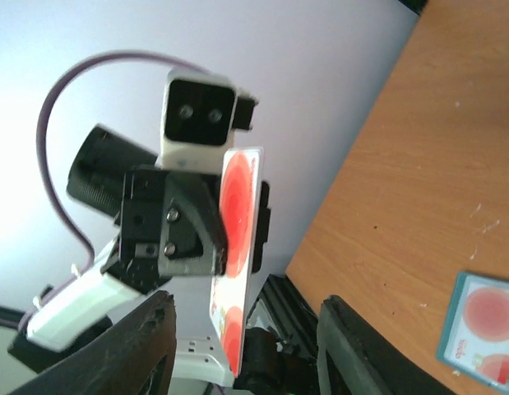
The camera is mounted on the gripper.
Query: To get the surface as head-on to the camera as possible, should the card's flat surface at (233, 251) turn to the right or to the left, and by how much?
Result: Turn it 72° right.
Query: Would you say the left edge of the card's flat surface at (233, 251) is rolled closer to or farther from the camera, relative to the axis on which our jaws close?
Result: Farther.
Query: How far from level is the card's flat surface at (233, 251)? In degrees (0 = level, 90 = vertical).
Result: 19°.
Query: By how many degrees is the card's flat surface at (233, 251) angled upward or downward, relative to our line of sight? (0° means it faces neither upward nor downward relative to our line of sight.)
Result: 3° up.
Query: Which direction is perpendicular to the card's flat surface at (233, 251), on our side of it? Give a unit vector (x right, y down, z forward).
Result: (-0.93, -0.07, -0.36)
